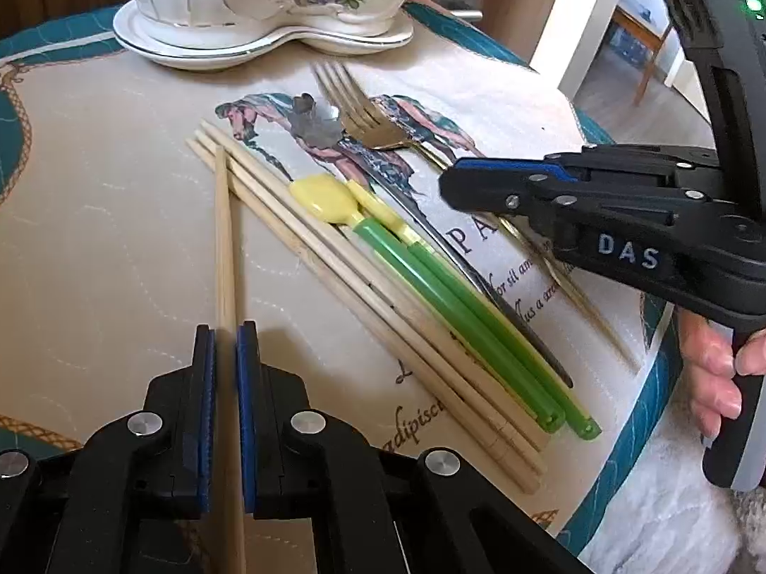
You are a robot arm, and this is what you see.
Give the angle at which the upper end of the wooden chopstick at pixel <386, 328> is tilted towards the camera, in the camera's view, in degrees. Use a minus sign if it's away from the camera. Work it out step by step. Ends: upper <224, 168>; lower <536, 490>
Axis, lower to upper (right, down, forward): (-0.71, -0.68, 0.17)
Result: -8
